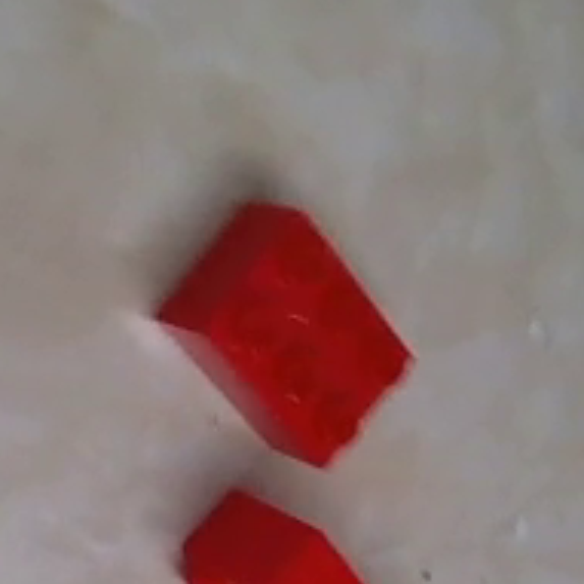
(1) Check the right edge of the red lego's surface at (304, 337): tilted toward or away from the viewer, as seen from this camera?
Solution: away
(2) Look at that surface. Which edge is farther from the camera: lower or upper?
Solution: lower
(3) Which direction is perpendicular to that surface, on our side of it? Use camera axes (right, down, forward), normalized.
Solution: [0.60, 0.15, -0.79]
